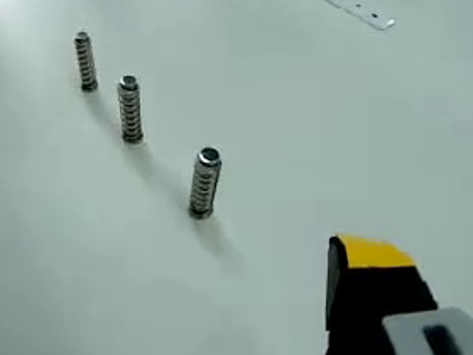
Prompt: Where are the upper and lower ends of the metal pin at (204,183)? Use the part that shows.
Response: (210,147) and (198,218)

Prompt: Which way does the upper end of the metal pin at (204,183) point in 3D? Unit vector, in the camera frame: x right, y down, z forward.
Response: x=0.15, y=-0.61, z=-0.78

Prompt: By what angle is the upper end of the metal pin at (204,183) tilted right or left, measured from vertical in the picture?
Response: 9° right

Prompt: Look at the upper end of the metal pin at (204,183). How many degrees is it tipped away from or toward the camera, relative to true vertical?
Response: 1° away from the camera

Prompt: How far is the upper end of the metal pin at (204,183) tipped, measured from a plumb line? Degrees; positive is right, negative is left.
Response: 0

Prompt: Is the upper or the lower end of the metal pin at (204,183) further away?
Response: the lower end

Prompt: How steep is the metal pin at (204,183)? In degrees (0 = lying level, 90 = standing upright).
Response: 89°

